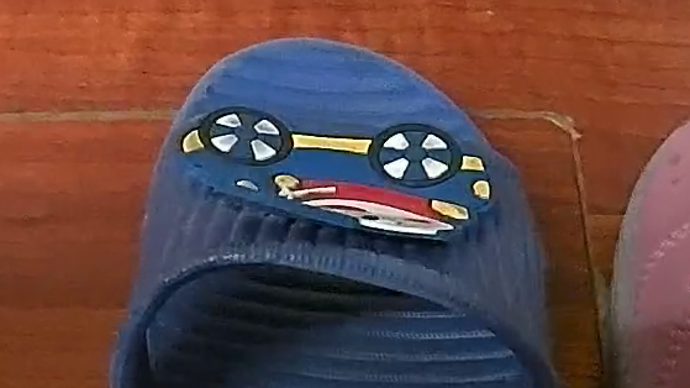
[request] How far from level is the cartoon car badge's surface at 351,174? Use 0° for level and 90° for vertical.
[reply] 22°.
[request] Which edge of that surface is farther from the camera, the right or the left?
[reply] The right edge.
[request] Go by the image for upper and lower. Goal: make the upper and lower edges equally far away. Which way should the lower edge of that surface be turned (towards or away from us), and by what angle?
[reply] Turn it 55° away from us.
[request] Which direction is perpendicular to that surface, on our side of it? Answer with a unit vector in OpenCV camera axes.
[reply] x=0.09, y=-0.81, z=-0.58
